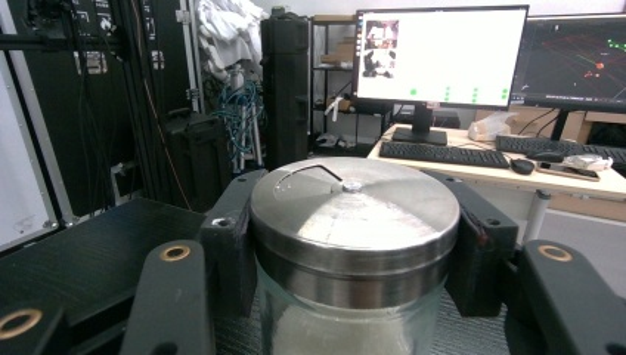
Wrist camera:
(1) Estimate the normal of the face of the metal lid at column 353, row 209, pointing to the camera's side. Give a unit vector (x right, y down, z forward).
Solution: (0.02, -0.89, -0.46)
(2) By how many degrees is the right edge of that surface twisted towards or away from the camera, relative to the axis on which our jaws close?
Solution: 1° away
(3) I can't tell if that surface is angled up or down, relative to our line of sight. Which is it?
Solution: up
